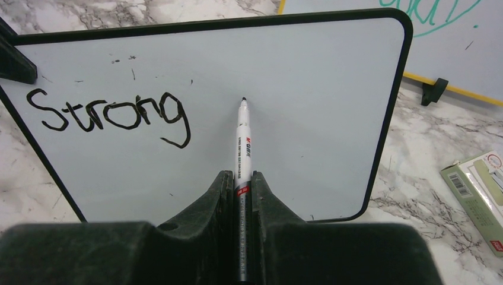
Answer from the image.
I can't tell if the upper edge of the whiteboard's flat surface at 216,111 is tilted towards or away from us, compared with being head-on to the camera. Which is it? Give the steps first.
Normal (right, down, forward): x=0.05, y=0.54, z=-0.84
Result: towards
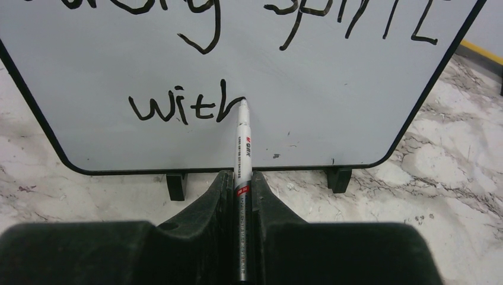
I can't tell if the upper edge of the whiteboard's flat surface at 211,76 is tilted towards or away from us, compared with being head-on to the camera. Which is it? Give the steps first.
Normal (right, down, forward): x=0.11, y=0.66, z=-0.74
Result: towards
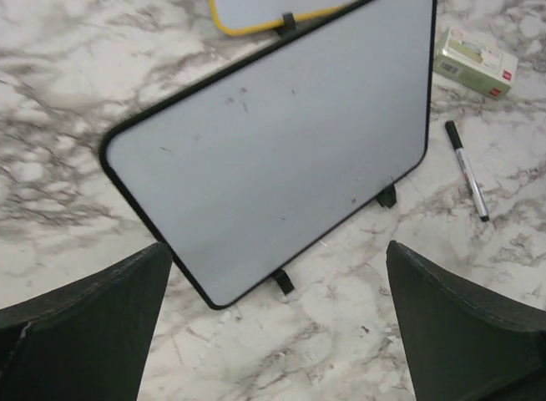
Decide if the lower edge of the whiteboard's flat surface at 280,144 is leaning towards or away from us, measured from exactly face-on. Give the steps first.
Normal (right, down, forward): x=0.54, y=0.49, z=-0.68
Result: away
